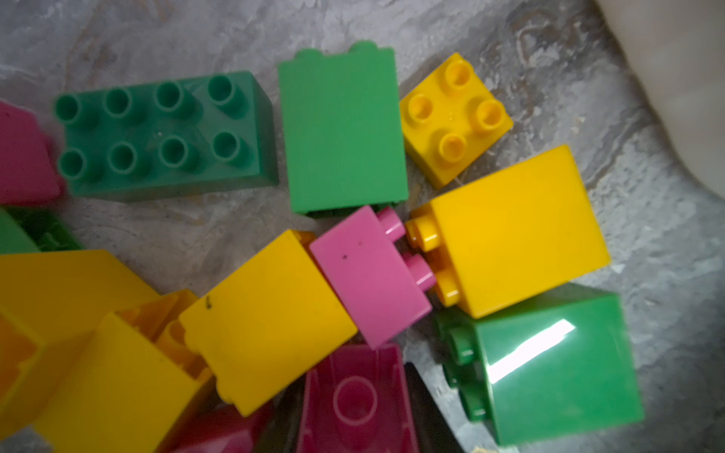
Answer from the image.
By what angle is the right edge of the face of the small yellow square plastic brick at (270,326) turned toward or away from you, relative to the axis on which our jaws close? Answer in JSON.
{"direction": "toward", "degrees": 2}
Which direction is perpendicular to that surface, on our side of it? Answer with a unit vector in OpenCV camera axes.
x=0.00, y=-0.01, z=-1.00
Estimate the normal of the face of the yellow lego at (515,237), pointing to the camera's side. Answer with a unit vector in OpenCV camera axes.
x=0.01, y=0.00, z=-1.00
